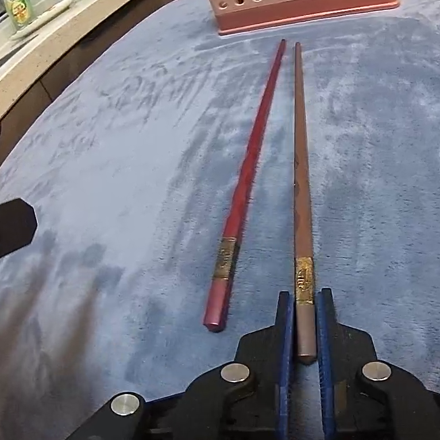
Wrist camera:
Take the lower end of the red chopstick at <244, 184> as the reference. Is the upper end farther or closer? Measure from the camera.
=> farther
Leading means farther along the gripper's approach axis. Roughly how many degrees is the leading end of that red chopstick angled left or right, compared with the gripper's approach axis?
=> 4 degrees right
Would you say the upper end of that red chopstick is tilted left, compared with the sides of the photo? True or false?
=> false
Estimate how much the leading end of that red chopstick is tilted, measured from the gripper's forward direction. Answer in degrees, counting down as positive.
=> -36
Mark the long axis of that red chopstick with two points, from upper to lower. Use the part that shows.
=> <284, 39> and <213, 331>
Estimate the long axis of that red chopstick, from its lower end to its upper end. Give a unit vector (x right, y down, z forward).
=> x=0.21, y=-0.78, z=0.59
